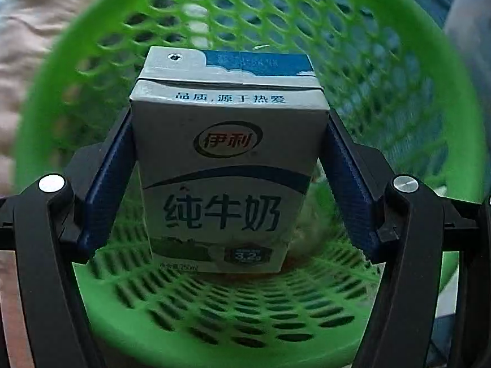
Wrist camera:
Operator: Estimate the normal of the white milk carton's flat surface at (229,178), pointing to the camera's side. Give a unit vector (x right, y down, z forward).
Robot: x=0.04, y=0.71, z=-0.70
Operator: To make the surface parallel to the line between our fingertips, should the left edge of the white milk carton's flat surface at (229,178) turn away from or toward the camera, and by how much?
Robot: 0°.
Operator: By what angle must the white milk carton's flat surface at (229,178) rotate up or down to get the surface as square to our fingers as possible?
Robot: Turn it 4° up.
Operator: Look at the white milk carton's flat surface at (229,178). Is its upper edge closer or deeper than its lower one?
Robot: Closer.
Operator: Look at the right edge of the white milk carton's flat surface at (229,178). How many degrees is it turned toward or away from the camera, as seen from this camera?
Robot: 0°.
